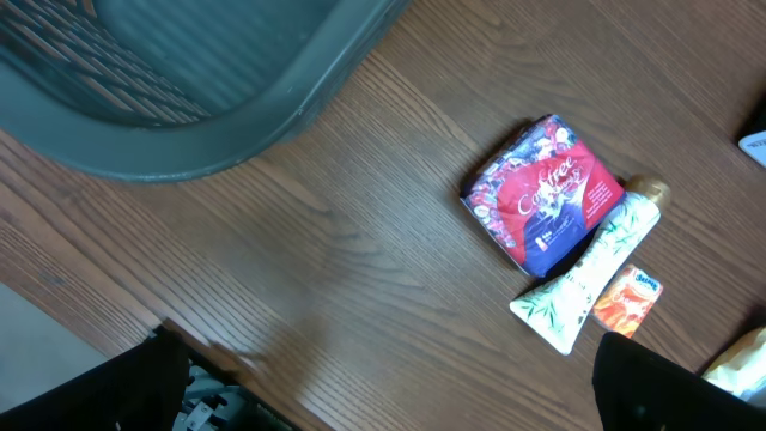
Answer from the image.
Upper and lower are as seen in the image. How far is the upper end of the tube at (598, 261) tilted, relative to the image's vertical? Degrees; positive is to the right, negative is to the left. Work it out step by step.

Ends: upper (663, 182); lower (538, 334)
Result: 40

